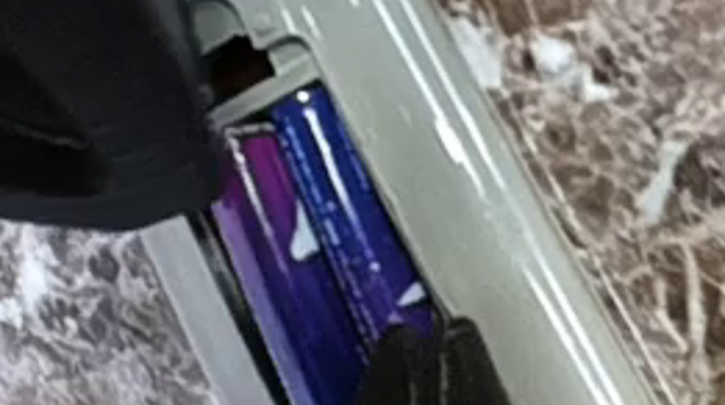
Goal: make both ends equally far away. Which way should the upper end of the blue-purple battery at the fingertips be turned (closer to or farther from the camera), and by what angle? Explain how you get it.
Ends: upper (291, 94); lower (407, 338)
Axis, lower to upper (right, down, forward): x=-0.42, y=-0.90, z=0.08
Result: Turn it closer to the camera by 4°.
